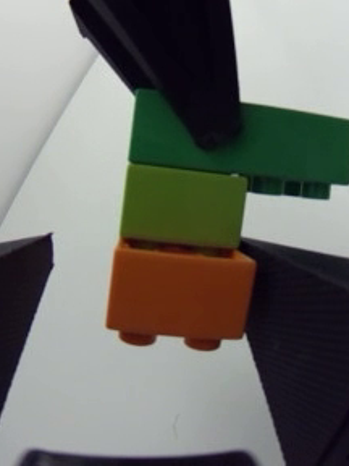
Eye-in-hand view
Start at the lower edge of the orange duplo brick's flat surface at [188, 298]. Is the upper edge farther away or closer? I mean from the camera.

Closer.

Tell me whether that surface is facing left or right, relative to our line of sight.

Right.

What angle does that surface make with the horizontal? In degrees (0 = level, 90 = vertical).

60°.

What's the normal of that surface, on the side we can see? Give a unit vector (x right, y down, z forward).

x=0.12, y=0.20, z=-0.97

